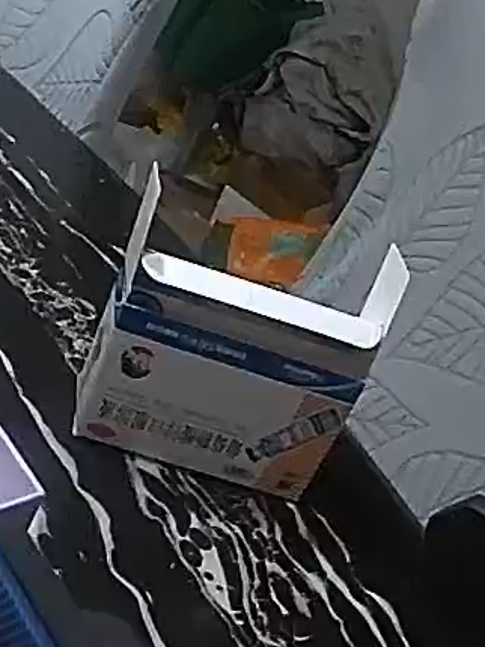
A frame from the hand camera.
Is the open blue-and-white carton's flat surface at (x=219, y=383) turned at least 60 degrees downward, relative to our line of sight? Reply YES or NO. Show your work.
Normal (right, down, forward): [0.09, 0.53, -0.84]
Result: NO
